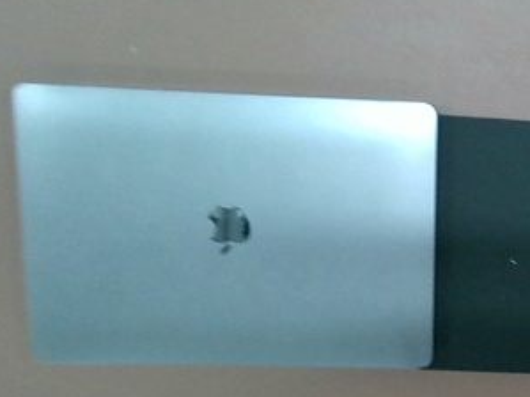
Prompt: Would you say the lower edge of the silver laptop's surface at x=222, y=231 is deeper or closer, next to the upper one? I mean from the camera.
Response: deeper

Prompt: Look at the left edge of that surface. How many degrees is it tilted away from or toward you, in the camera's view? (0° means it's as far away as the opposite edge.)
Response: away by 22 deg

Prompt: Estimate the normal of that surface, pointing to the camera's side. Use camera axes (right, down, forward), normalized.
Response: (-0.32, 0.14, -0.94)

